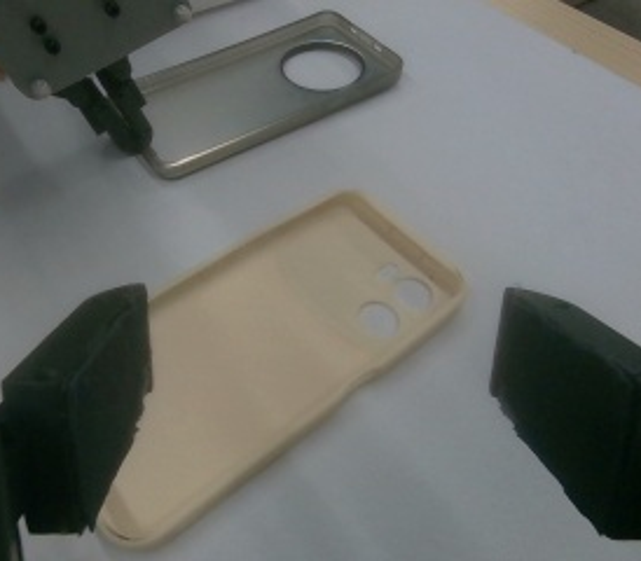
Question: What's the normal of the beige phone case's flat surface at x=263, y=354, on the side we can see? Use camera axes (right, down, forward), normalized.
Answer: [0.09, -0.58, -0.81]

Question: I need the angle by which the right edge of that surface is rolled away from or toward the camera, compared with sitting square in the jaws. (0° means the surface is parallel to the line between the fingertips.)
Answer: 0°

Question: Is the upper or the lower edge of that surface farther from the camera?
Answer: upper

